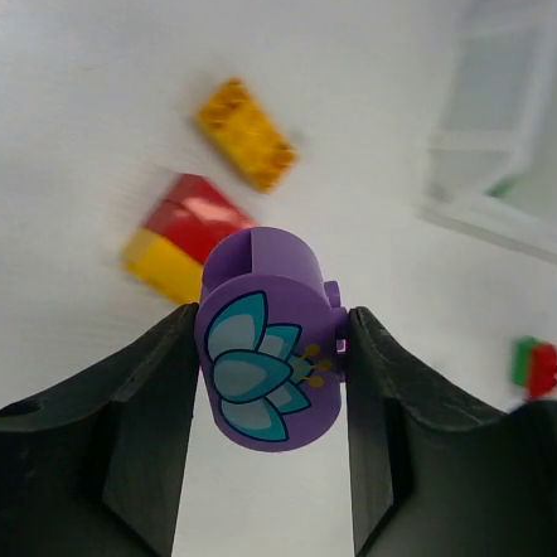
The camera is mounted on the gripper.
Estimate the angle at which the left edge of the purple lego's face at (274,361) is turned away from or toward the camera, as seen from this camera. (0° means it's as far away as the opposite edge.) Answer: Toward the camera by 6 degrees
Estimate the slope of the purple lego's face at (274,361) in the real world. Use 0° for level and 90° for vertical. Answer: 30 degrees
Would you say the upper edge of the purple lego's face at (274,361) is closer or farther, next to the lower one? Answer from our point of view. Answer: Closer
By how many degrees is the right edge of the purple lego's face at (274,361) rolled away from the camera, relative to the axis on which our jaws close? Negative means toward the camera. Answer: 6
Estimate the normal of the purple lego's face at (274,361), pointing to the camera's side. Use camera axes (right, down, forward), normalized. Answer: x=0.09, y=0.43, z=-0.90
